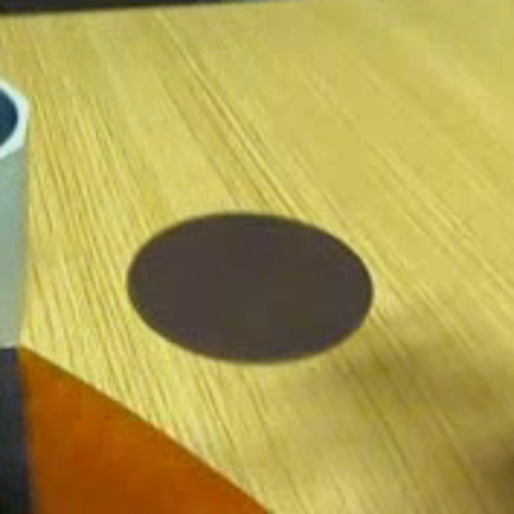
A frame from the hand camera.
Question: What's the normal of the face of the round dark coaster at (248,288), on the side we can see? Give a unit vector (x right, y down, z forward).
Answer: (0.14, -0.74, -0.66)

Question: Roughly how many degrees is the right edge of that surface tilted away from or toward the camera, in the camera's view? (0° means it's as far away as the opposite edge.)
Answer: Away by 12 degrees.

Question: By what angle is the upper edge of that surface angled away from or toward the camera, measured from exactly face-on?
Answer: Away by 46 degrees.

